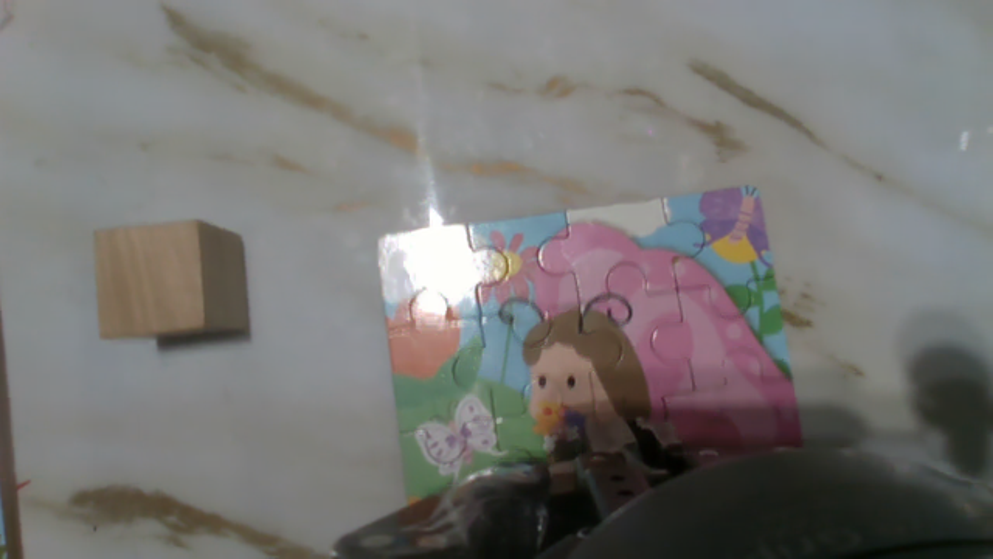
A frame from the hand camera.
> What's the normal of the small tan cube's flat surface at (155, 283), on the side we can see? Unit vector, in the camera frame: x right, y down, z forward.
(-0.03, -0.07, -1.00)
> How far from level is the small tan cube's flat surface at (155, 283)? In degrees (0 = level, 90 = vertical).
2 degrees
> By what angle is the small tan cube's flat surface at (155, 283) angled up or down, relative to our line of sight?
up by 4 degrees
